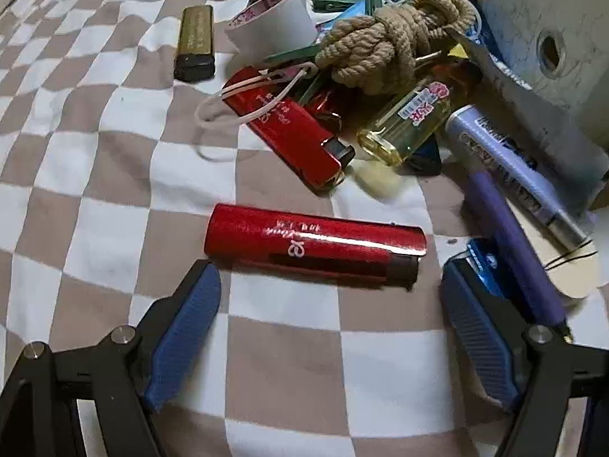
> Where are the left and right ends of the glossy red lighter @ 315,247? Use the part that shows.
207,224 and 424,265
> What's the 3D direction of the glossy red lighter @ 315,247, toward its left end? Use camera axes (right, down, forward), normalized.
x=-0.98, y=-0.18, z=0.09
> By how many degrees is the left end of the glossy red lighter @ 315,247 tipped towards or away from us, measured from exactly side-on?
3° away.
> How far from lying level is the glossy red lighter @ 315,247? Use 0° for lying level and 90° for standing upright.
1°.
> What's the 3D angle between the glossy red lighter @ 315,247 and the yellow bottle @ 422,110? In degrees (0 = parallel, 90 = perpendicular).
57°.
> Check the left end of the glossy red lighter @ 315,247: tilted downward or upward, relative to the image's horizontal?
Up.
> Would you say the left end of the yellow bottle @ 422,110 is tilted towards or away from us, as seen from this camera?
Towards.
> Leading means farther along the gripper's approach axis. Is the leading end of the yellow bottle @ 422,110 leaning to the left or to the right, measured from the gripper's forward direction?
Right.
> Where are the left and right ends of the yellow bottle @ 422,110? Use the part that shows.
372,158 and 471,62
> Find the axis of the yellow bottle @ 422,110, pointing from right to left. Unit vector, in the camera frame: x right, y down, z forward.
x=-0.71, y=0.67, z=-0.24
